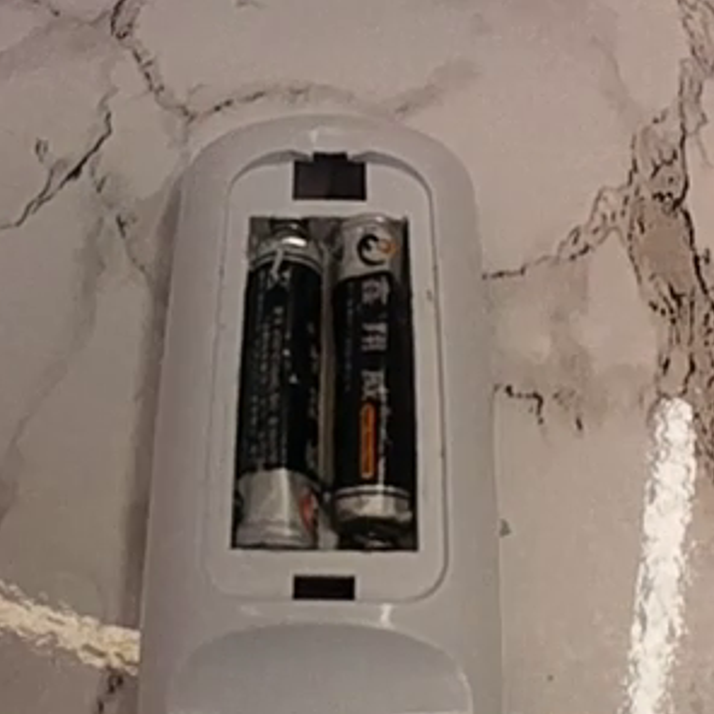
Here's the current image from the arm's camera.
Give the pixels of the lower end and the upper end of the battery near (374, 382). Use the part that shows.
(378, 548) and (368, 215)

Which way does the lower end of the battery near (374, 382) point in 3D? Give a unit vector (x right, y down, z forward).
(0.02, 0.90, -0.44)

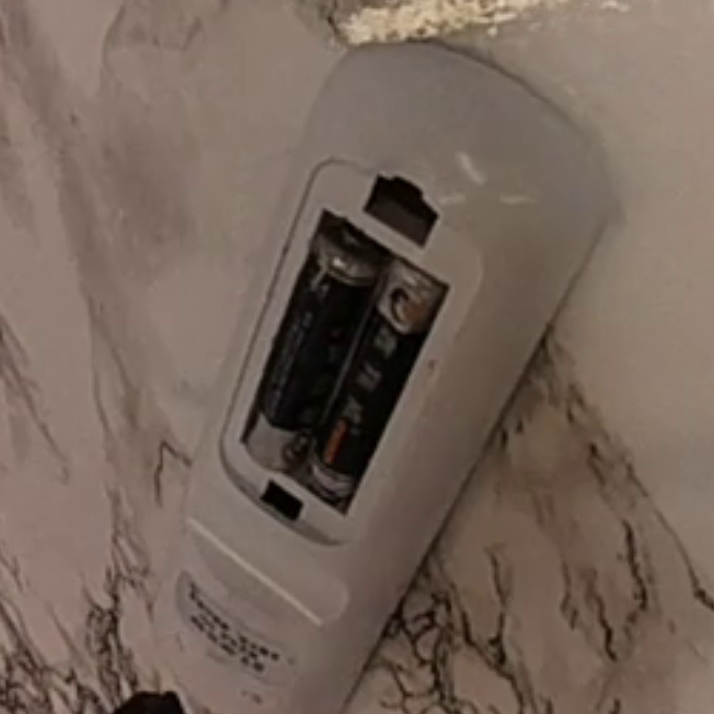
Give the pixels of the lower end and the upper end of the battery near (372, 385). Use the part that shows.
(322, 500) and (423, 271)

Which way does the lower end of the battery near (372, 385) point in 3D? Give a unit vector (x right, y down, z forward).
(-0.33, 0.77, 0.54)

